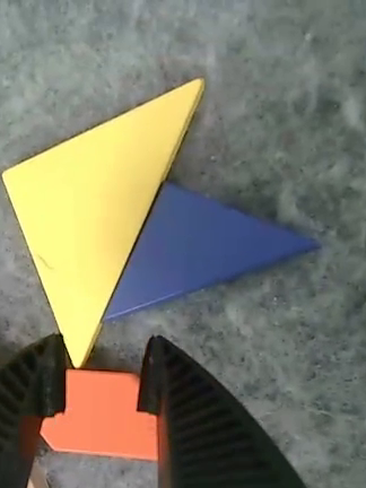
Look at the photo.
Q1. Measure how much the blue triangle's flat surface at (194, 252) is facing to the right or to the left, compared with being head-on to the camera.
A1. 7 degrees left

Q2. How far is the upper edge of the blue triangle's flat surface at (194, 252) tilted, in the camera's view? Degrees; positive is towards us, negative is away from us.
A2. -1

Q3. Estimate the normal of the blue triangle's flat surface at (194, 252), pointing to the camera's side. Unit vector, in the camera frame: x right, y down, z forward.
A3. (-0.14, -0.03, -0.99)

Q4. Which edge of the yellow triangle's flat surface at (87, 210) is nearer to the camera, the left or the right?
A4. right

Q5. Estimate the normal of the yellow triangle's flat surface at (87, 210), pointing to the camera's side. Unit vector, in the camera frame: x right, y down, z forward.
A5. (-0.09, 0.01, -1.00)

